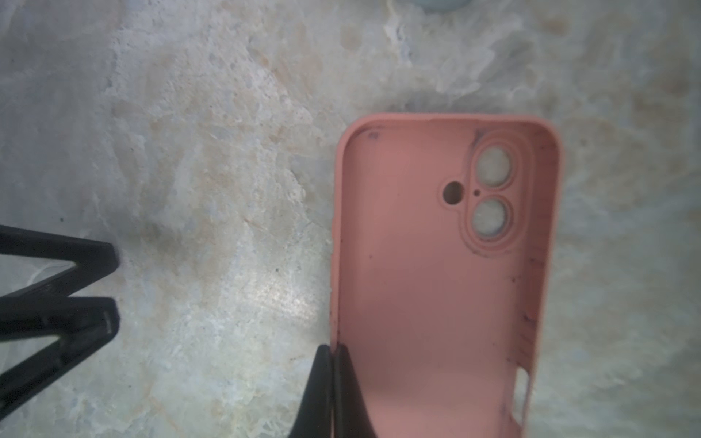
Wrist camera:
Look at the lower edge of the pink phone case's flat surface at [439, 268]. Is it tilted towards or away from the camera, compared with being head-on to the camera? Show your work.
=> Normal (right, down, forward): (0.01, 0.15, -0.99)
Result: away
